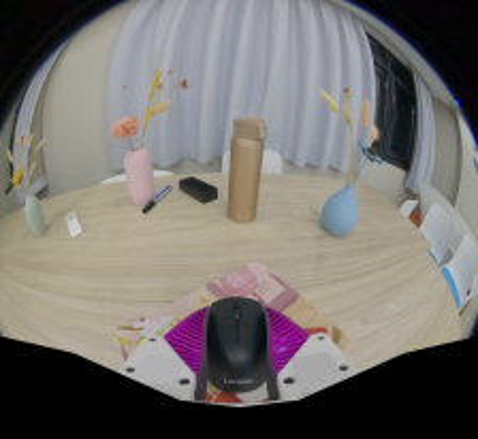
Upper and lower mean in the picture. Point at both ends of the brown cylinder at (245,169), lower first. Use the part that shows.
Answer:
(240,222) and (250,117)
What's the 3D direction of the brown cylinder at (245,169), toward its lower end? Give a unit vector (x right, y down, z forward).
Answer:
[-0.07, 0.83, 0.55]
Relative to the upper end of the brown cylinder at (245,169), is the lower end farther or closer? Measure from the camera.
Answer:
Farther
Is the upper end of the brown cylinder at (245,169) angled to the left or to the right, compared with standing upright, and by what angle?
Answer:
0 deg
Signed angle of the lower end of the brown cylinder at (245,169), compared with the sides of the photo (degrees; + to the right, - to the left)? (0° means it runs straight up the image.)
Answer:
-5
